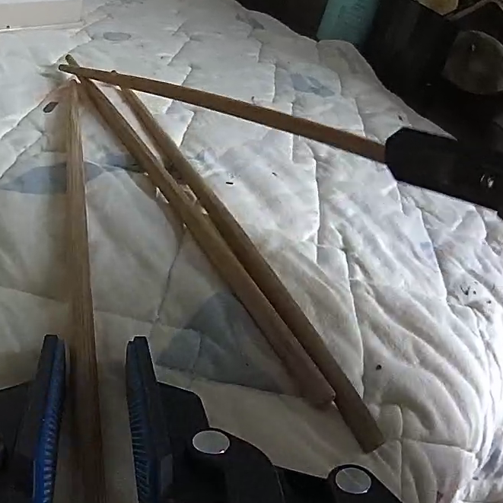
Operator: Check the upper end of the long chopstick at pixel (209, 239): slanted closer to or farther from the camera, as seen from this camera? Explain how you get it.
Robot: Ends: upper (81, 80); lower (326, 405)
Axis, lower to upper (right, down, forward): [-0.56, -0.69, 0.47]
Result: farther
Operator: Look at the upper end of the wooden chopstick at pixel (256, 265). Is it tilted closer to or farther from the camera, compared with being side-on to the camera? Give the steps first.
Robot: Ends: upper (120, 90); lower (377, 447)
Axis, lower to upper (right, down, forward): [-0.52, -0.68, 0.51]
Result: farther
